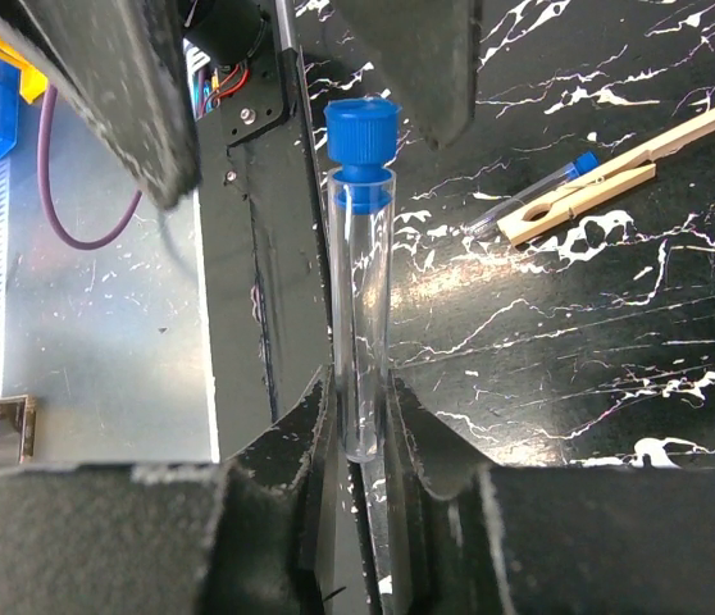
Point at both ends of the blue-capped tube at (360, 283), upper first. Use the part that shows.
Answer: (361, 99) and (359, 461)
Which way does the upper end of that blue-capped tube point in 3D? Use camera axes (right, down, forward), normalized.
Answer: (0.00, -0.84, -0.55)
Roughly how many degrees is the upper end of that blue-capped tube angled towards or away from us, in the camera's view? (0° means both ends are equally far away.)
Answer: 35 deg towards
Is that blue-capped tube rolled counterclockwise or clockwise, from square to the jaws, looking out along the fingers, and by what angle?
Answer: 1 deg CW
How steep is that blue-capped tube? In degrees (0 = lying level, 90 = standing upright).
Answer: 37 deg
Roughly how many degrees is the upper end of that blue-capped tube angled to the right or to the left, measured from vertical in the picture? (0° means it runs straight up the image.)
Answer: 0 deg
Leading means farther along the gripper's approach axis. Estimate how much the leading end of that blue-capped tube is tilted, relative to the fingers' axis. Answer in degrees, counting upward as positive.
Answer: 74
